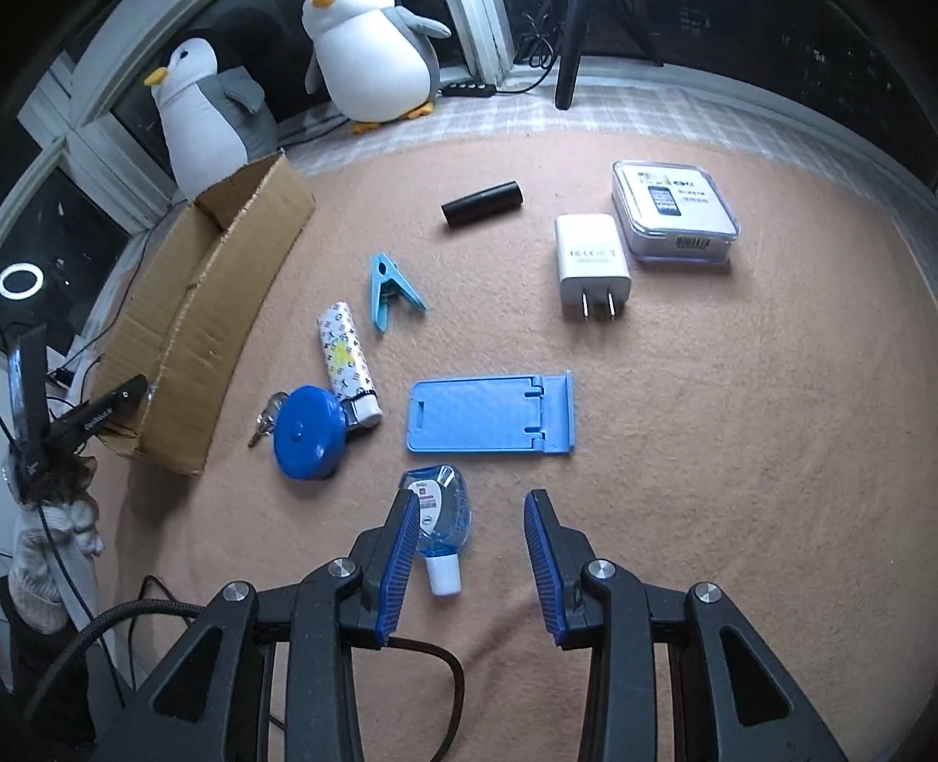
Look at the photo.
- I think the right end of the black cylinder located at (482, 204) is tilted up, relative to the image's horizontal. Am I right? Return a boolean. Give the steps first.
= Ends: right (520, 191); left (445, 218)
Result: true
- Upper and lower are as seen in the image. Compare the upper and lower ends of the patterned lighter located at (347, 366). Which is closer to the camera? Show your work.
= Ends: lower (365, 429); upper (332, 303)
Axis, upper to lower (right, down, forward): (0.37, 0.82, -0.44)
Result: lower
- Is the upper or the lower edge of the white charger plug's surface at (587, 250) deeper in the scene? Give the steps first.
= Normal (right, down, forward): (-0.24, -0.40, -0.89)
Result: upper
